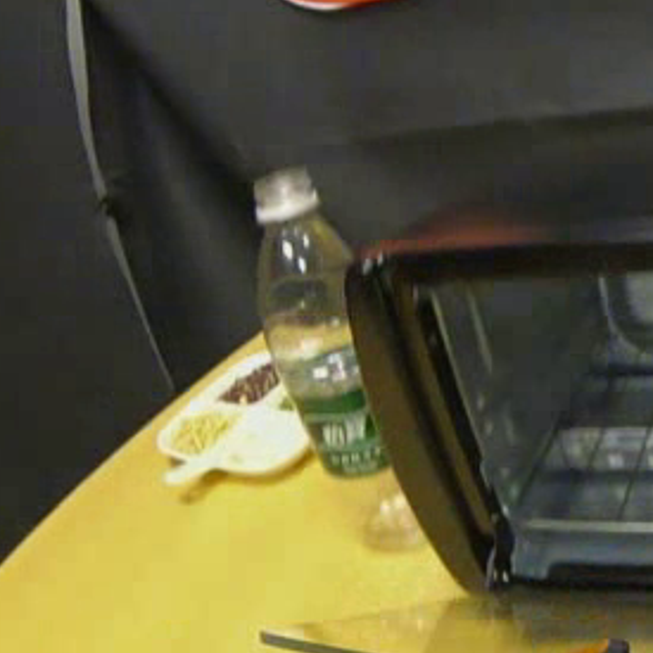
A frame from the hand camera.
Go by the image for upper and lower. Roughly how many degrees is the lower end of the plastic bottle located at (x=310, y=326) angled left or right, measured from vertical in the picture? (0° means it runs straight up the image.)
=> 13° right
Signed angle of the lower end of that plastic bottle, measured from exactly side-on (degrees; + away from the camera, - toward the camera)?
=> 8
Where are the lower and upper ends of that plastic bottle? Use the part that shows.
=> (x=354, y=478) and (x=283, y=172)
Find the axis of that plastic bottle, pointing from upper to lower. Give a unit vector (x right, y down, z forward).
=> (0.22, 0.97, 0.13)
